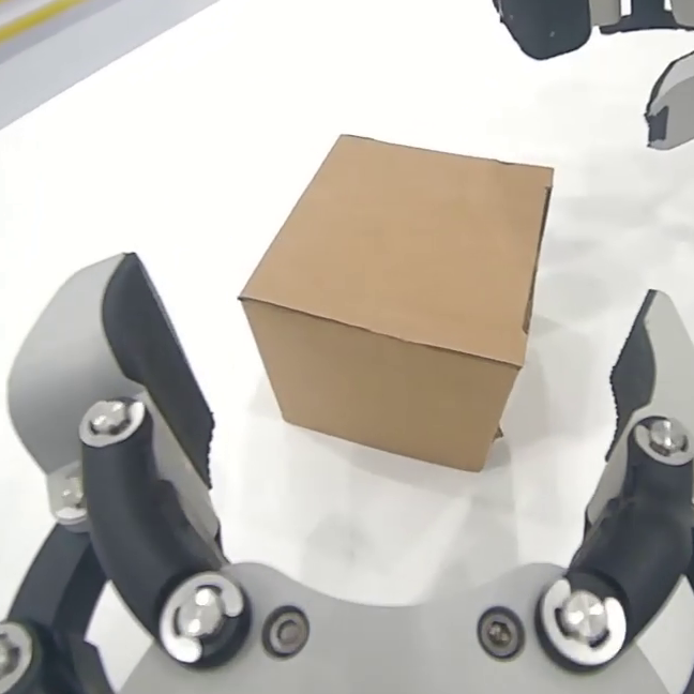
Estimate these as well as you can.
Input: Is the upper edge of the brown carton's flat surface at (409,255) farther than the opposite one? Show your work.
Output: Normal (right, down, forward): [-0.05, -0.51, -0.86]
Result: Yep.
